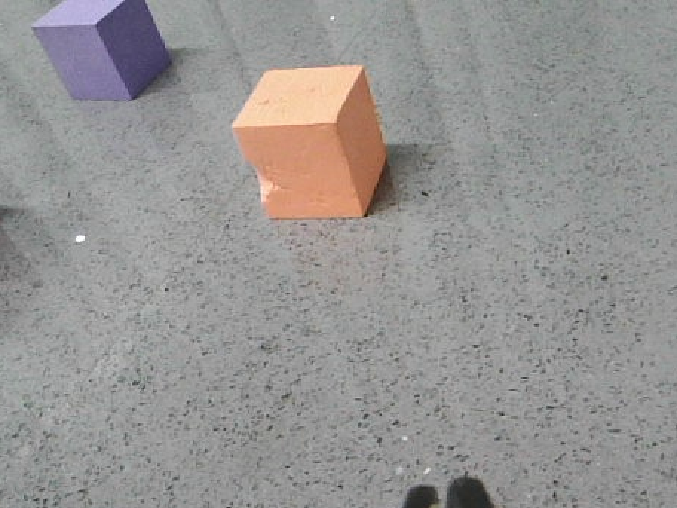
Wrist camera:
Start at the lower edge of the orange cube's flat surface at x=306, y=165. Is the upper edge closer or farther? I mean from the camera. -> closer
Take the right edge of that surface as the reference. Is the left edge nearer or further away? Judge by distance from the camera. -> further away
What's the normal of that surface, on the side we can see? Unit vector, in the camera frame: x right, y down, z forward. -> (-0.25, 0.67, -0.70)
